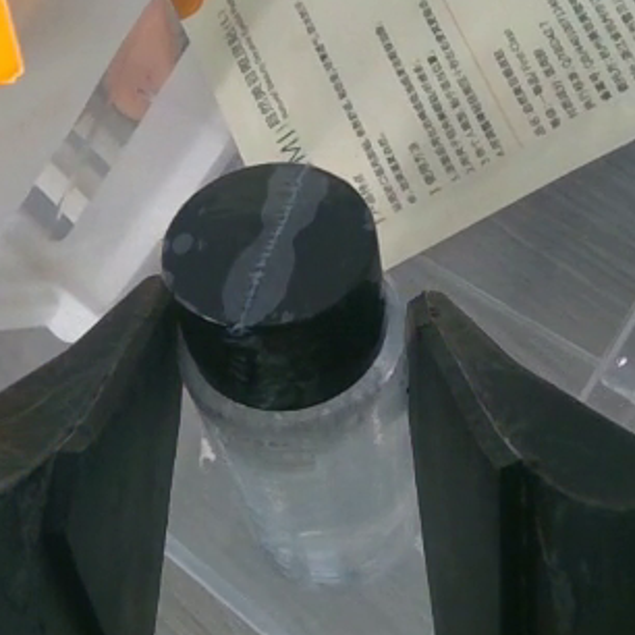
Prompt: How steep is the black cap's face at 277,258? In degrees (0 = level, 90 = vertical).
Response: 38 degrees

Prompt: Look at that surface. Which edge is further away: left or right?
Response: left

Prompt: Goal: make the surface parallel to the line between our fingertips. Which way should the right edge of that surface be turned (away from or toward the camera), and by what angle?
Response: turn it 7 degrees away from the camera

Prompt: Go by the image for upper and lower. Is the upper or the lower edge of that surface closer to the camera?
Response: lower

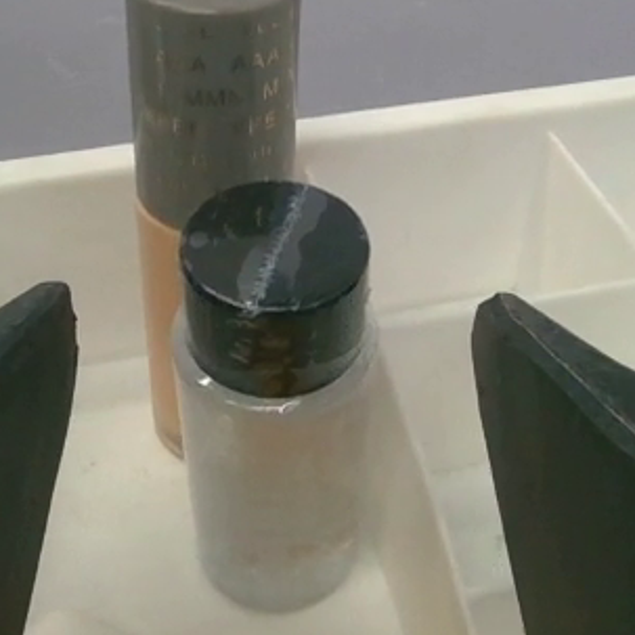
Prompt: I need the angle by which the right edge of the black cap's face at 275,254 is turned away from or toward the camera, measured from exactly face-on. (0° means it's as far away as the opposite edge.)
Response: 5 degrees toward

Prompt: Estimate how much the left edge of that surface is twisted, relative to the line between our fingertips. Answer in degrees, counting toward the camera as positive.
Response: -3

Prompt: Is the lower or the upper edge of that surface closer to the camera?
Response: lower

